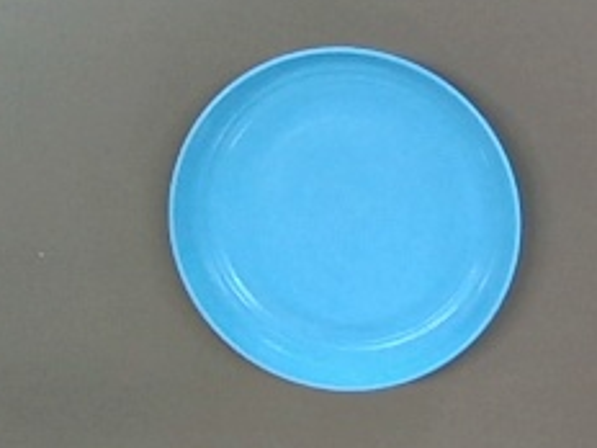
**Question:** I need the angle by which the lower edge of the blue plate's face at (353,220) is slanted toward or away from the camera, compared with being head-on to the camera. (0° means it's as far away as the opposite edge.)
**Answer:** 12 degrees away.

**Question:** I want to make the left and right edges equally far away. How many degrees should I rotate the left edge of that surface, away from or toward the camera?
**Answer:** Turn it 8 degrees toward the camera.

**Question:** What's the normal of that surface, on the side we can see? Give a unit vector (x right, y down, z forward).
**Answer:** (-0.19, 0.22, -0.96)

